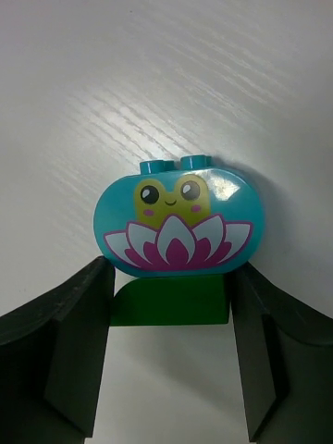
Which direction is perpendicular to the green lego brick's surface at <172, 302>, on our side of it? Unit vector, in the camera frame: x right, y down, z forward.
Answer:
[-0.22, 0.13, -0.97]
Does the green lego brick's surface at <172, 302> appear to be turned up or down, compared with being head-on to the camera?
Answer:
Down
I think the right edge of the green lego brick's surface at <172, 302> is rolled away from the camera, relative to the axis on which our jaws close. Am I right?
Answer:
No
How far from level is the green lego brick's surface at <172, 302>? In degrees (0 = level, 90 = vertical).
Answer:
3°
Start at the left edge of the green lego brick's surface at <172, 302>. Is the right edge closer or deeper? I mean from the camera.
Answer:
Closer
